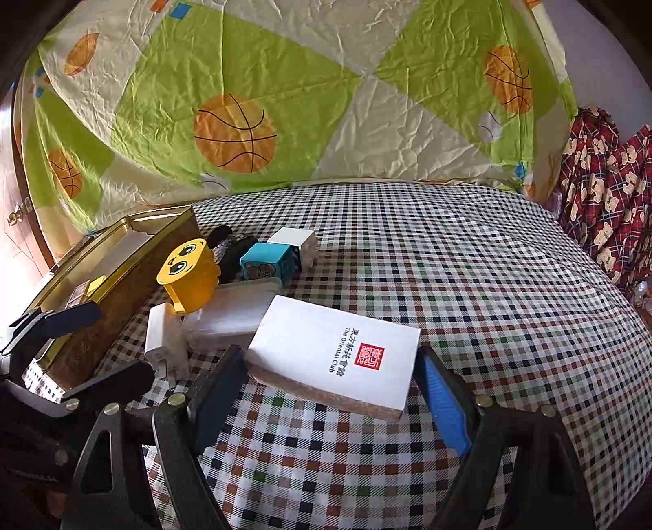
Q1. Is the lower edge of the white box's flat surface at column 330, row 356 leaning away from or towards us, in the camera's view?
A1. Towards

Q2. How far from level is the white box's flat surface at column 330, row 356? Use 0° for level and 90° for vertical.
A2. 11°

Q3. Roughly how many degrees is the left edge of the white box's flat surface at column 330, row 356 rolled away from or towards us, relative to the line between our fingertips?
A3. Away by 7°

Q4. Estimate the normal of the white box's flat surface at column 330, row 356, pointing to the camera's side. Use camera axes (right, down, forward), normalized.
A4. (-0.12, -0.70, -0.71)

